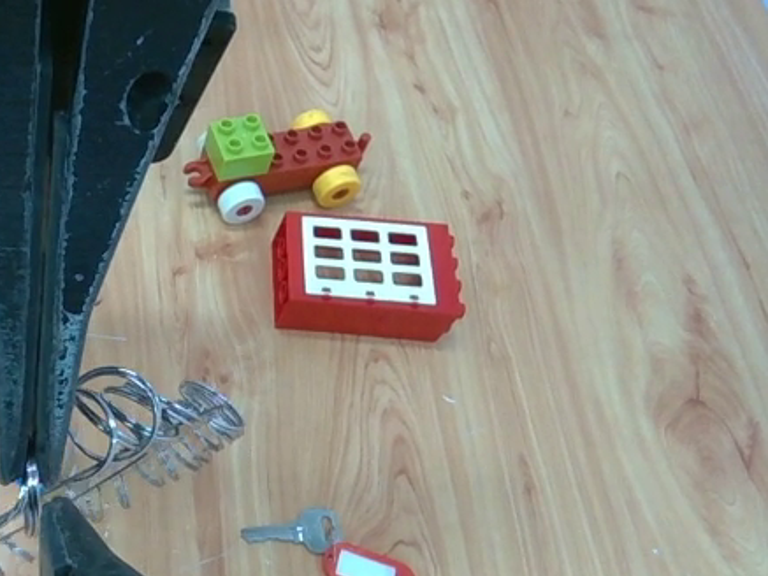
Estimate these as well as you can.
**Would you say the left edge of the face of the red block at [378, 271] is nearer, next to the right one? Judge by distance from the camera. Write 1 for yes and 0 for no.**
1

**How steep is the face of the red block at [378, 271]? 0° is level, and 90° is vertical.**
1 degree

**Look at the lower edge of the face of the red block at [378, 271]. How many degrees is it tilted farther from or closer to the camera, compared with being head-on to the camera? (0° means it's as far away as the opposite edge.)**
closer to the camera by 36 degrees

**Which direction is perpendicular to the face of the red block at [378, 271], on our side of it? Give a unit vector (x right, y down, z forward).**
x=0.37, y=-0.53, z=-0.76

